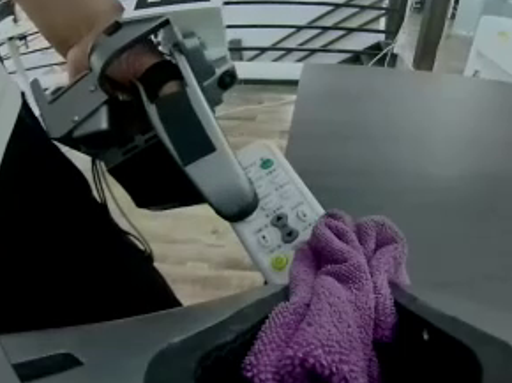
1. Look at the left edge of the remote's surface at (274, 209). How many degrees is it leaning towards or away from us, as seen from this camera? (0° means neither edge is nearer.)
Away from us by 5 degrees.
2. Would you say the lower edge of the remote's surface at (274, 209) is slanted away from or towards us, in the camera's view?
Towards us.
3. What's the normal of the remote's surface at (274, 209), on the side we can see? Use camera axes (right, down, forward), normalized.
[-0.13, -0.39, -0.91]
